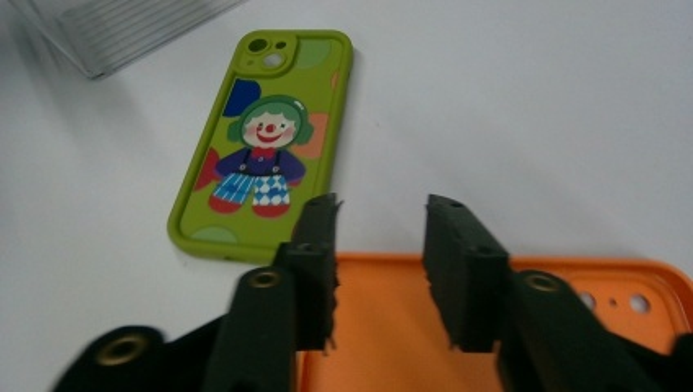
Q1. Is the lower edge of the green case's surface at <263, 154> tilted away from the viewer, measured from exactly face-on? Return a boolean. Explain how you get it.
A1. Normal (right, down, forward): (-0.12, -0.45, -0.89)
Result: False

